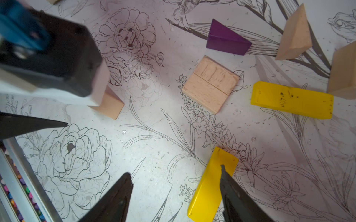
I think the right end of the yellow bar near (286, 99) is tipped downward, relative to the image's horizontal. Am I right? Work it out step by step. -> Ends: right (335, 110); left (251, 91)
Result: yep
